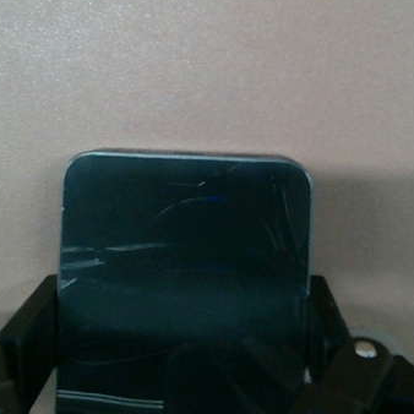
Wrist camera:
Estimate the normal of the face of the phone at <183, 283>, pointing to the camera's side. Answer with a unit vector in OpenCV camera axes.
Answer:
(-0.02, 0.16, -0.99)
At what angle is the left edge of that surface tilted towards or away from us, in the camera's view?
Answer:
4 deg away.
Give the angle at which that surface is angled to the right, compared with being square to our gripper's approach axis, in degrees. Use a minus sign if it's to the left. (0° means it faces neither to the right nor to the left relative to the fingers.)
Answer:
0
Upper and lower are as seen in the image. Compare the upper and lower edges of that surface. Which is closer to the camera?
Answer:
Upper.
